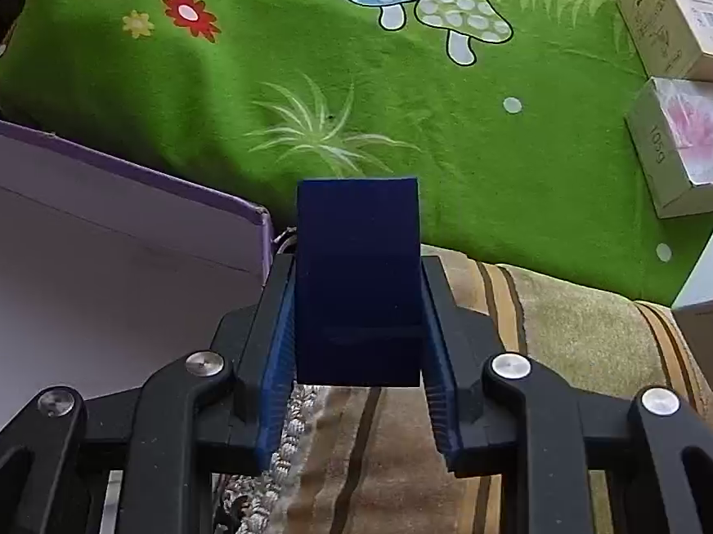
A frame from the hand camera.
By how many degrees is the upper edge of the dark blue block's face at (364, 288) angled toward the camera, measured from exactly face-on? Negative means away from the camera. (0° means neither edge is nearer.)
-2

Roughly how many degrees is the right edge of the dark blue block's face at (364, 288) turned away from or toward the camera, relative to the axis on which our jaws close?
toward by 3 degrees

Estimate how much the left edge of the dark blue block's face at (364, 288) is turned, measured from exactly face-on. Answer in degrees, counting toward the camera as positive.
-1

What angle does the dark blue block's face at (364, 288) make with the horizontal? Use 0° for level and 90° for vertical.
15 degrees

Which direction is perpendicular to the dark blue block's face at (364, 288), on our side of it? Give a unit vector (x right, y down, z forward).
[-0.03, -0.08, -1.00]

